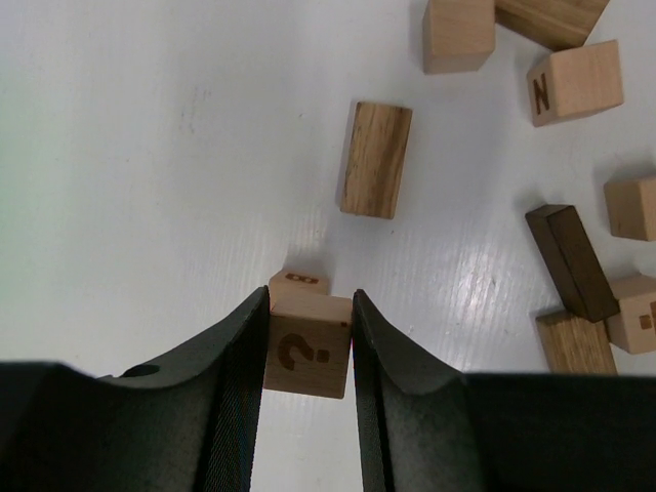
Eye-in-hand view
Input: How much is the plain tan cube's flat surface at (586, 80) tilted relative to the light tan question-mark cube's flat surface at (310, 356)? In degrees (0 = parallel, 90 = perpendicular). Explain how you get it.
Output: Normal (right, down, forward): (-0.11, 0.11, -0.99)
Other normal: (-0.11, 0.12, -0.99)
Result: 1°
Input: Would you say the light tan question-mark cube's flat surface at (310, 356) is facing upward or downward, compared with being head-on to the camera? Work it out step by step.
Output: Normal (right, down, forward): (-0.11, 0.12, -0.99)
Result: downward
